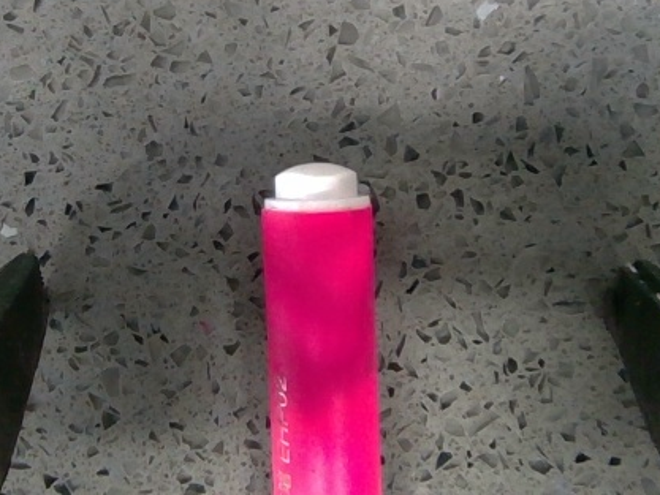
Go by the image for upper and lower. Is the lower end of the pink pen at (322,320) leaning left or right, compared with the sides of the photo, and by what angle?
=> 2 deg right.
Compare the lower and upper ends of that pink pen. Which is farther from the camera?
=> The lower end.
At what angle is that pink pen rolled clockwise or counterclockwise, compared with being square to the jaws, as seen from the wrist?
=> 4 deg counterclockwise.
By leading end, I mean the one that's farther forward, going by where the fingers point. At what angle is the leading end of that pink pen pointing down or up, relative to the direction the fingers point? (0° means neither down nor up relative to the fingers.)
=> 60 deg up.
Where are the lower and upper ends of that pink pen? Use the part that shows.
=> (328,494) and (316,164)
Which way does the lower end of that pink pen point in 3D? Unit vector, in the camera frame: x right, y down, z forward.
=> [0.03, 0.98, 0.19]
